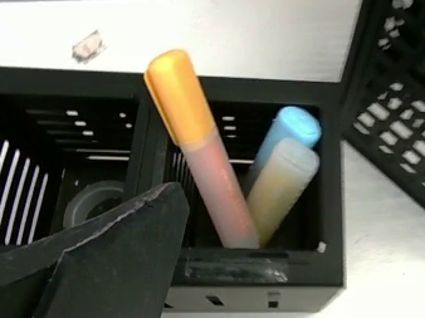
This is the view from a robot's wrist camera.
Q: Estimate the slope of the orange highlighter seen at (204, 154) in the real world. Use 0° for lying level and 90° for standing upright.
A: 48 deg
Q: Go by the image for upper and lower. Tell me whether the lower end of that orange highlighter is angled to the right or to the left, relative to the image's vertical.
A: to the right
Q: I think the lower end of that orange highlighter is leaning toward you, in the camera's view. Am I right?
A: no
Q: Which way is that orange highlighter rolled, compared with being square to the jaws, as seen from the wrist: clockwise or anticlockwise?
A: anticlockwise
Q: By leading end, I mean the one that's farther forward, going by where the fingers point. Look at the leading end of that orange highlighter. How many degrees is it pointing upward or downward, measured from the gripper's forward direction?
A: upward by 68 deg
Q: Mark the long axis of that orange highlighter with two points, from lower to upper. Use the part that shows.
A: (246, 252) and (161, 54)
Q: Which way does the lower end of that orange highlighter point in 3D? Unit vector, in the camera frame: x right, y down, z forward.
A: [0.34, 0.84, 0.43]
